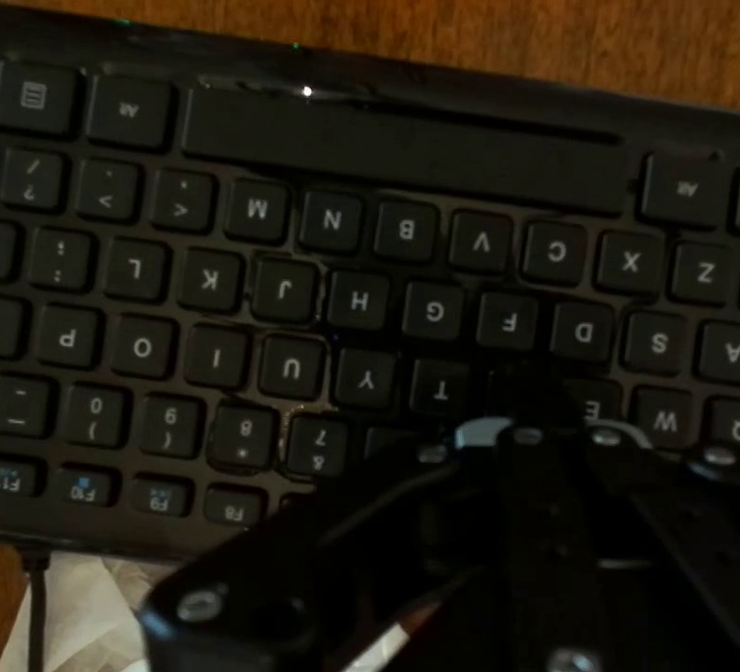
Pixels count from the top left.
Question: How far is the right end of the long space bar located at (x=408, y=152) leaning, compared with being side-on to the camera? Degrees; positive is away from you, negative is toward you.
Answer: -1

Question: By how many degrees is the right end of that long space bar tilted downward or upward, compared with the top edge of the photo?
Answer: 8 deg down

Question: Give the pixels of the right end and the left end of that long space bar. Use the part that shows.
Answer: (x=628, y=183) and (x=184, y=120)

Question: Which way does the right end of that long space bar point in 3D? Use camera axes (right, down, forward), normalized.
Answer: [0.99, 0.14, -0.03]

